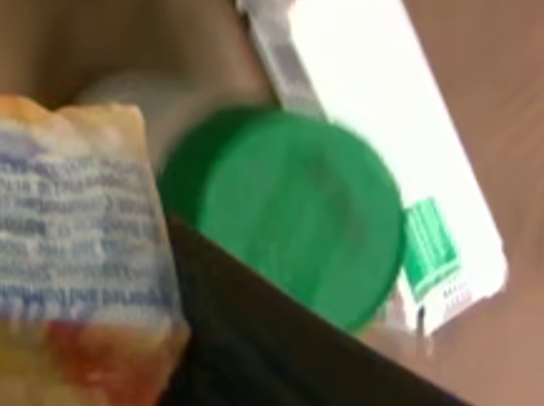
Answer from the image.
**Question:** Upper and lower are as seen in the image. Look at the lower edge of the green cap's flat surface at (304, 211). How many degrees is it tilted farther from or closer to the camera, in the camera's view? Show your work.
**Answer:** Normal (right, down, forward): (0.59, 0.06, -0.80)
Result: 4° farther from the camera

